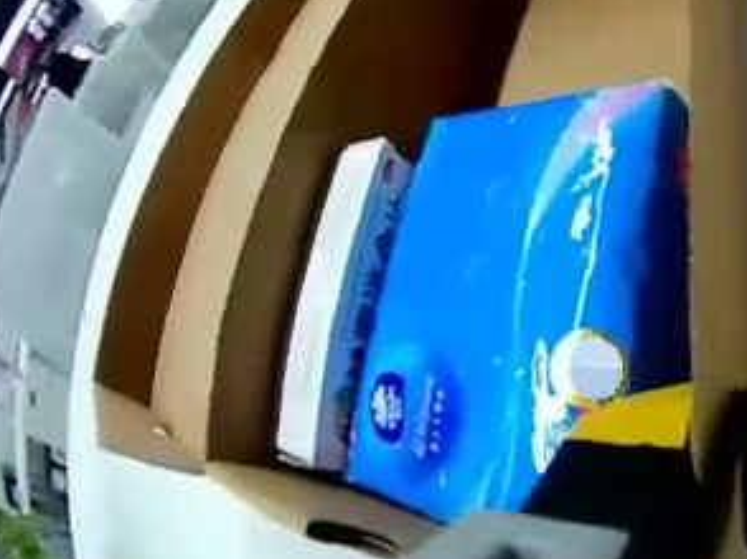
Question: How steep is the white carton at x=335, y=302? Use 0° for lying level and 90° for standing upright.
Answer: 1 degree

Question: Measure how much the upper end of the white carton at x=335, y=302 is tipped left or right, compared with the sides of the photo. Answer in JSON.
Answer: {"direction": "right", "degrees": 13}

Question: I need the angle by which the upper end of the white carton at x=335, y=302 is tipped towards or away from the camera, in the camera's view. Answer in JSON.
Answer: {"direction": "away", "degrees": 11}

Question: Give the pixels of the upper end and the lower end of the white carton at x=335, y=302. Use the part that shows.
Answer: x=385, y=141 and x=307, y=466

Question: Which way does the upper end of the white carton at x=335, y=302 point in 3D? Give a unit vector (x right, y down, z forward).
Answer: (0.28, -0.93, 0.24)

